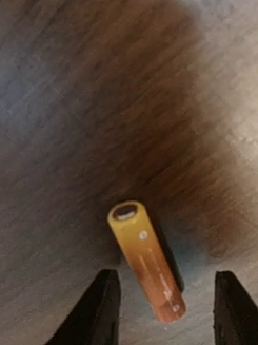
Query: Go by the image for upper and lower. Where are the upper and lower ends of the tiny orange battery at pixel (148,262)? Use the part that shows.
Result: (120,203) and (178,319)
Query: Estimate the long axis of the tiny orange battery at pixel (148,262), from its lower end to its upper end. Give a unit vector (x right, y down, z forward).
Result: [-0.35, -0.85, -0.40]
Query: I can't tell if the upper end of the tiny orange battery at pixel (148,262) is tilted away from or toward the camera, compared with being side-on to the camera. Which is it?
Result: Toward.
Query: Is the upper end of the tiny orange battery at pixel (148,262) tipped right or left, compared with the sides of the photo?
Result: Left.
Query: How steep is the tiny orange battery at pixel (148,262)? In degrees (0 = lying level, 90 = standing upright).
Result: 2°.
